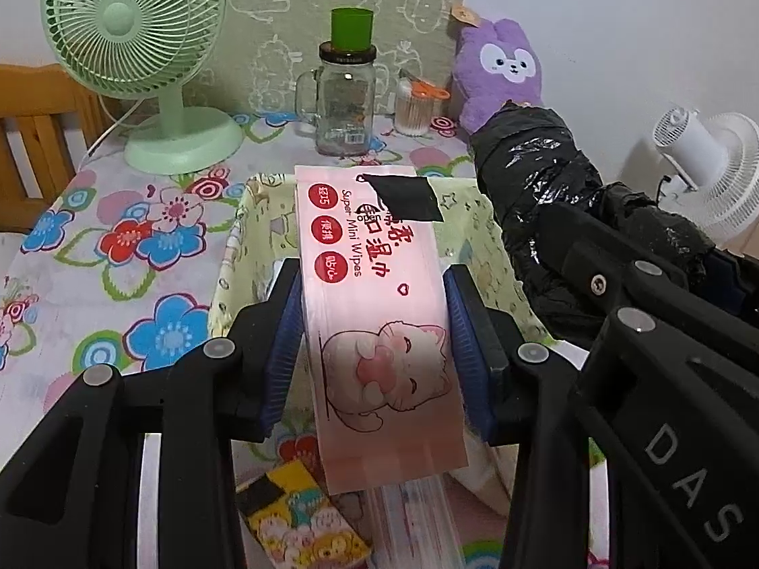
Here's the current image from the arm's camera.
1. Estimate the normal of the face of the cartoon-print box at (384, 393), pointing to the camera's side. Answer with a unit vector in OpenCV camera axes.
[0.24, -0.11, -0.97]
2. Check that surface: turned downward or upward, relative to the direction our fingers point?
upward
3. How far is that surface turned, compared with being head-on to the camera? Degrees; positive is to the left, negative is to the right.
-15
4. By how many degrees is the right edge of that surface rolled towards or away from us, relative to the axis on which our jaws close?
away from us by 12 deg
